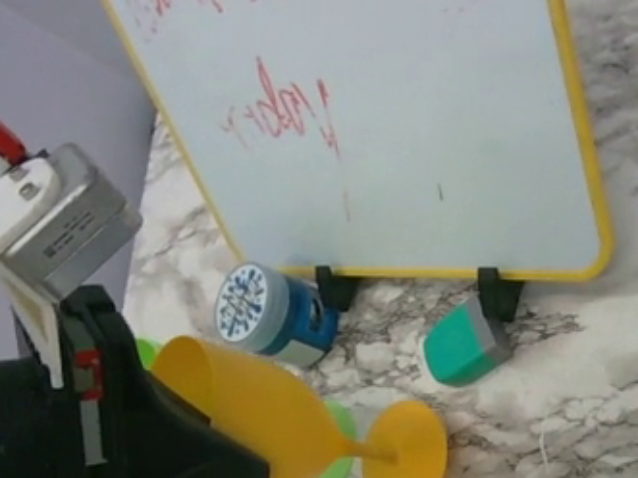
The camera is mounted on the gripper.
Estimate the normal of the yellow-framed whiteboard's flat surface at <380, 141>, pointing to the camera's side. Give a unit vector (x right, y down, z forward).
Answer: x=-0.66, y=0.49, z=-0.57
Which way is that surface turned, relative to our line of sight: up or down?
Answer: Down
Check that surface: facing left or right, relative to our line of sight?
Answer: Left
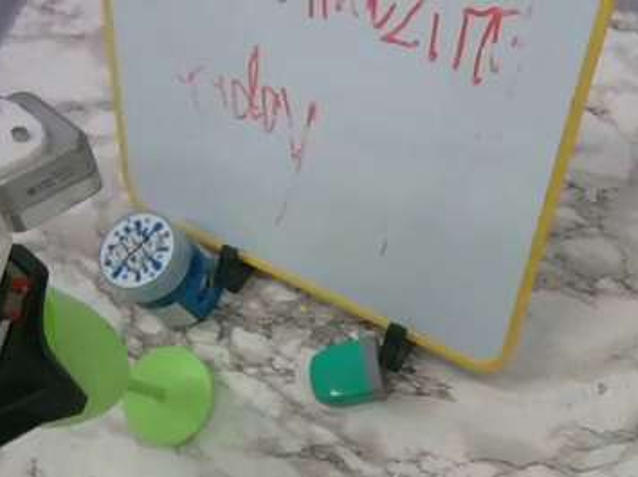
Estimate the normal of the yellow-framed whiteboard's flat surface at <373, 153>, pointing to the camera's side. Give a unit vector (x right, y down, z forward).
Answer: x=-0.61, y=0.30, z=-0.73
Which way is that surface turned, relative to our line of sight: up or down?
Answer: Down
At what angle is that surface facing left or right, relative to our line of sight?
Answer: Left by 35°
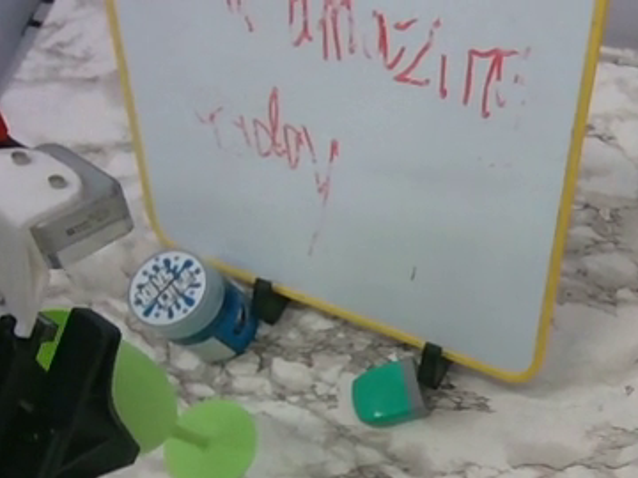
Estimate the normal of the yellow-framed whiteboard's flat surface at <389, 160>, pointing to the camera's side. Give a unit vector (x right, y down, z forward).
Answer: x=-0.63, y=0.31, z=-0.71
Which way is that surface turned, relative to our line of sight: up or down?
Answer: Down
